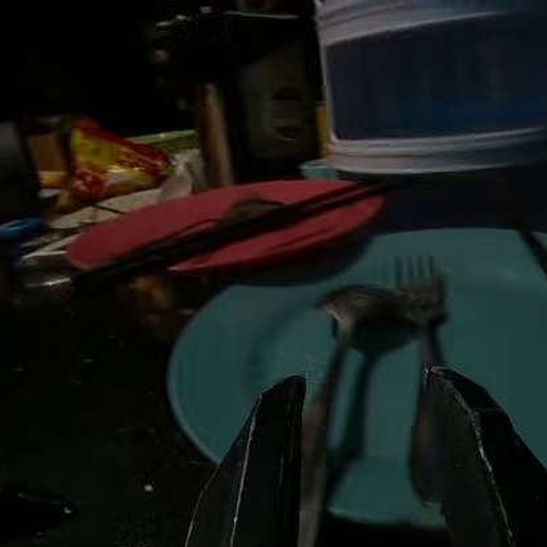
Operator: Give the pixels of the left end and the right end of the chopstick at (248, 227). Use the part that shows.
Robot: (74, 283) and (414, 174)
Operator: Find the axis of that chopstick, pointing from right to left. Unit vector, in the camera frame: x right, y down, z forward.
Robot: [-0.76, 0.31, -0.58]
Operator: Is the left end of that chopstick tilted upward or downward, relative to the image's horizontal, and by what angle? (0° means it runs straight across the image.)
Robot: downward by 18°
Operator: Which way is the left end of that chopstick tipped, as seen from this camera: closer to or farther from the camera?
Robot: closer to the camera
